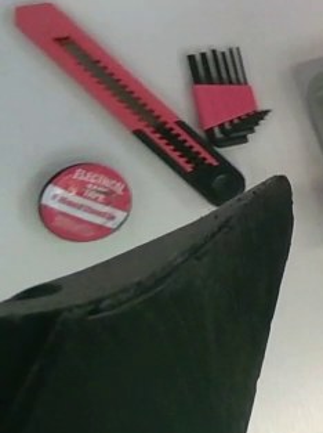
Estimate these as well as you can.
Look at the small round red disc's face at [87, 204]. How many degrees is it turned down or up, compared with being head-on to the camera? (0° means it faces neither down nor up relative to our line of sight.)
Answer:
Up by 4 degrees.
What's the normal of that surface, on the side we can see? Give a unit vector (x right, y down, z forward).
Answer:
x=-0.06, y=-0.04, z=-1.00
